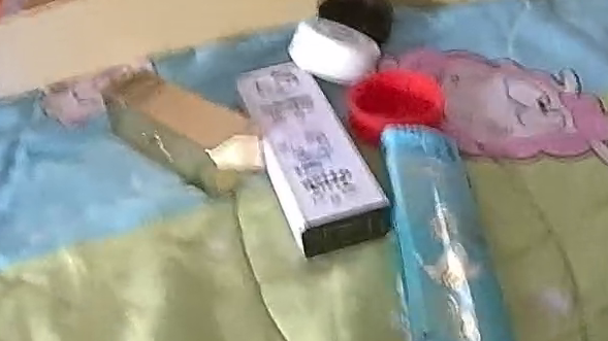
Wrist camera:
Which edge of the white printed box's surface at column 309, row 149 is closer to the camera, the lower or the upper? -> lower
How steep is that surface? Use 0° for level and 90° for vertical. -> 2°
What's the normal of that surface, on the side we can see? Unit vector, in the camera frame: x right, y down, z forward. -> [-0.08, -0.76, -0.65]
